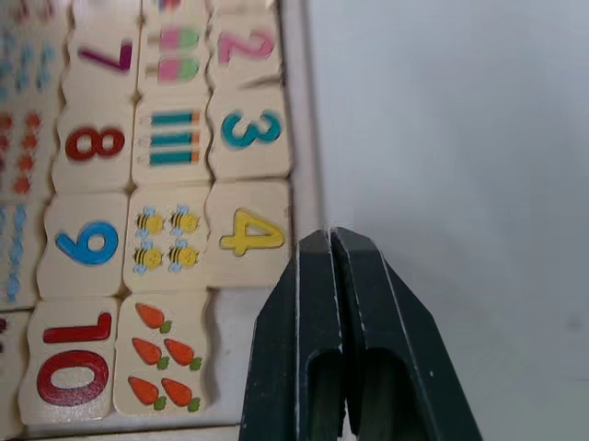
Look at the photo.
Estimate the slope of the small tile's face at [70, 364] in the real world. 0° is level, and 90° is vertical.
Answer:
1 deg
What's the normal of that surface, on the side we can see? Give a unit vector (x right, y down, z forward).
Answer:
[-0.02, -0.26, -0.96]
